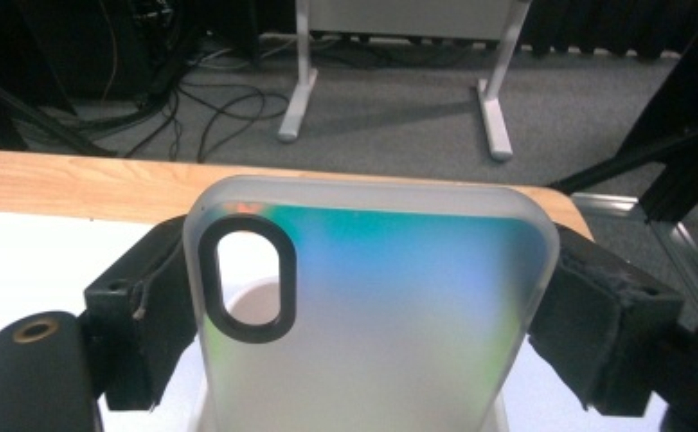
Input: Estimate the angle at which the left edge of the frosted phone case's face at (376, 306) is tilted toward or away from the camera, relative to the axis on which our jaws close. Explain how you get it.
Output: Normal (right, down, forward): [0.05, 0.43, -0.90]
Line between the fingertips: [1.00, 0.01, 0.09]
Result: 2 degrees away from the camera
